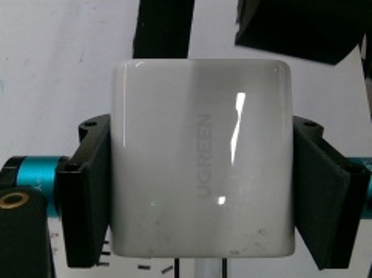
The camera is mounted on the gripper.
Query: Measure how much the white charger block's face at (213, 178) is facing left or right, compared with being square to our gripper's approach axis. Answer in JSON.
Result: {"direction": "none", "degrees": 0}
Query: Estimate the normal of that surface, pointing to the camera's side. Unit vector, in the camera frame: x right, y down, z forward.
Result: (0.05, 0.00, -1.00)
